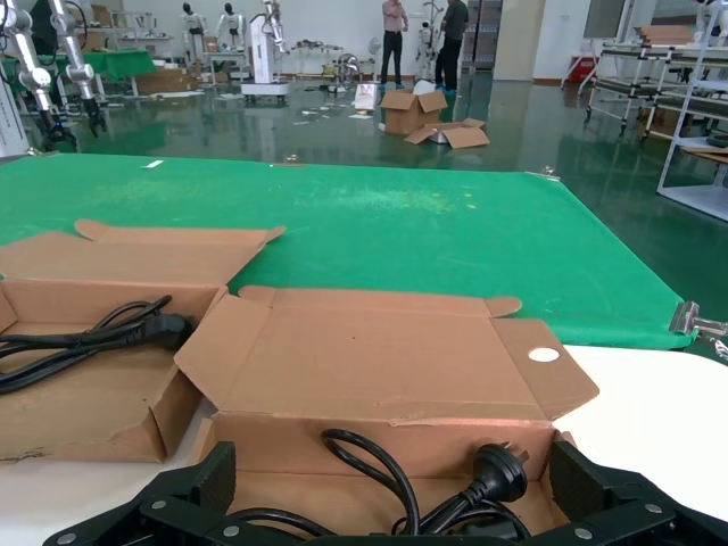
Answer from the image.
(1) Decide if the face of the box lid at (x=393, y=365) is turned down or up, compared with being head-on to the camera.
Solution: up
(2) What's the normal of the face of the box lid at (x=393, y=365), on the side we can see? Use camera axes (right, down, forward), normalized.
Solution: (0.01, -0.93, -0.37)
